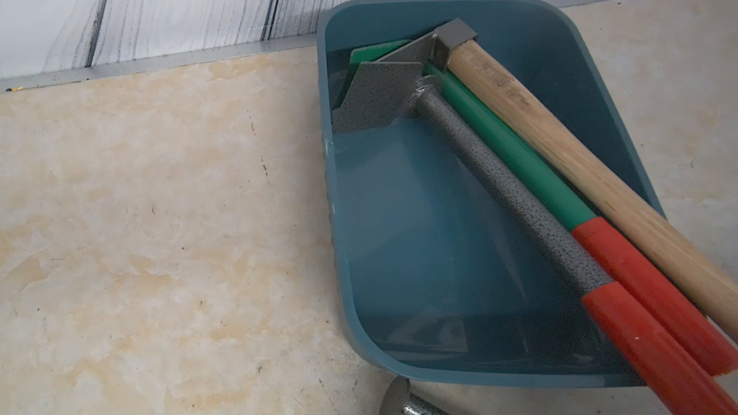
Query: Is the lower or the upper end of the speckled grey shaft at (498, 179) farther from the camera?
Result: Upper.
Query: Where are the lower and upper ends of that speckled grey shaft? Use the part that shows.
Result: (596, 288) and (414, 87)
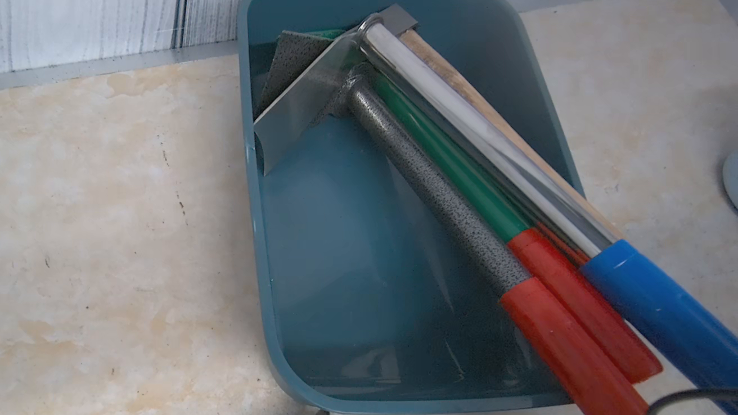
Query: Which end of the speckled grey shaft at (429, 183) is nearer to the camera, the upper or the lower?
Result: Lower.
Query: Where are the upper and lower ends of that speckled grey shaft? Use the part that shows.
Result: (347, 84) and (515, 286)
